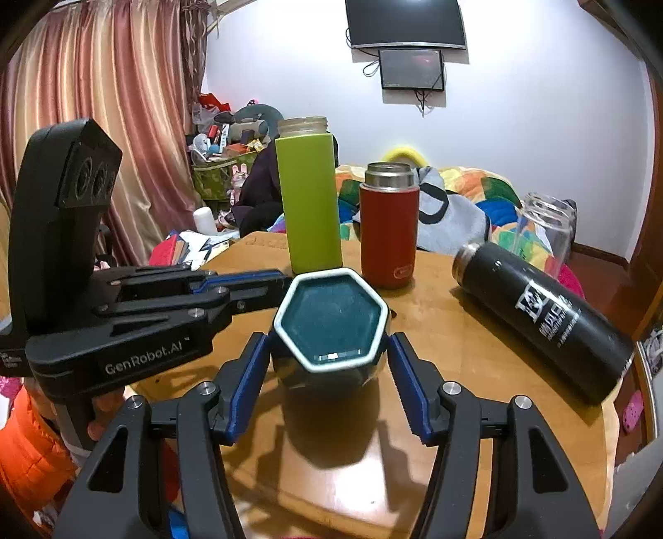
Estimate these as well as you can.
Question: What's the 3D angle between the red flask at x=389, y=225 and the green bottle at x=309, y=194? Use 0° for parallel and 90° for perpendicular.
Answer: 3°

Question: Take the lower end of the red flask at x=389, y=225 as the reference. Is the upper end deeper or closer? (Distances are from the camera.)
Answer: closer

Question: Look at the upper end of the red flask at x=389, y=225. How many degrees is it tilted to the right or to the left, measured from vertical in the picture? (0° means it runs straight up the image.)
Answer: 3° to the right

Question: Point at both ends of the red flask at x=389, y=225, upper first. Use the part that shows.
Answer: x=391, y=162 and x=385, y=288

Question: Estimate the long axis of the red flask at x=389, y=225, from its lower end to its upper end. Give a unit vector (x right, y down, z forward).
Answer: (-0.03, -0.88, -0.47)

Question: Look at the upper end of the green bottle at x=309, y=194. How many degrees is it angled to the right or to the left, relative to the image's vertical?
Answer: 6° to the left

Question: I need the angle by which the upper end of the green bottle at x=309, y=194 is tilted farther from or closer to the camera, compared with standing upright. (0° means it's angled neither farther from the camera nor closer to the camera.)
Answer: 1° closer to the camera

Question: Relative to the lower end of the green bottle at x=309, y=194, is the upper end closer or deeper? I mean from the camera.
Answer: closer

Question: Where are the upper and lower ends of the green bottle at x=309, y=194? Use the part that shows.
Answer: x=302, y=118 and x=317, y=272

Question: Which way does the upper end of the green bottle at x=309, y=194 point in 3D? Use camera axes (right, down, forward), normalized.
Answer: (-0.06, -0.86, -0.51)

